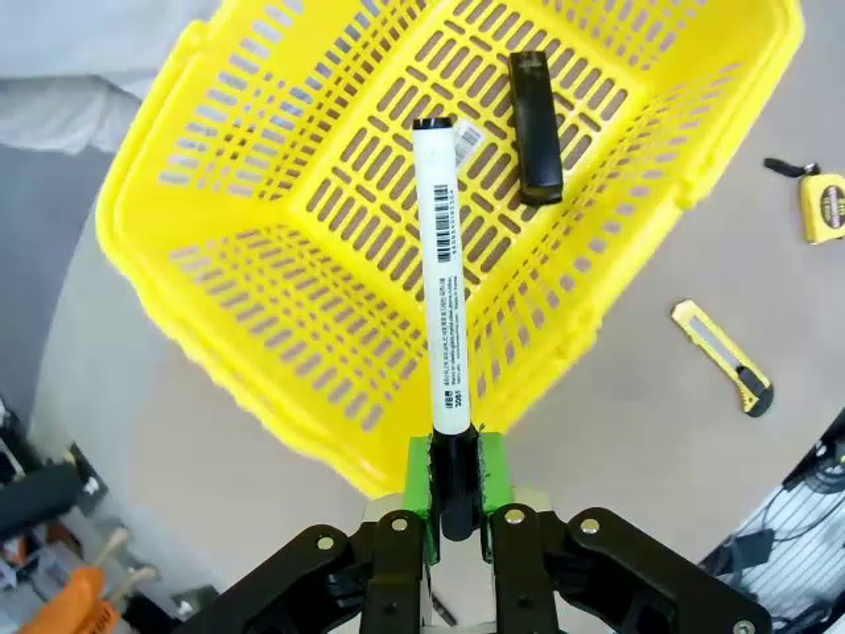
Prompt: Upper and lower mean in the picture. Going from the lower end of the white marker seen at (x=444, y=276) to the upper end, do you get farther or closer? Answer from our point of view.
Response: closer

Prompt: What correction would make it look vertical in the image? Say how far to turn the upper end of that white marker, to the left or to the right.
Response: turn it right by 4°

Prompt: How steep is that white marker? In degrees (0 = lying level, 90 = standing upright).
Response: 13°

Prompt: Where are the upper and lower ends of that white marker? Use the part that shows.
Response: (x=432, y=118) and (x=454, y=434)

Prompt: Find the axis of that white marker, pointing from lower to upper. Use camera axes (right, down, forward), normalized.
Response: x=-0.08, y=-0.91, z=-0.41

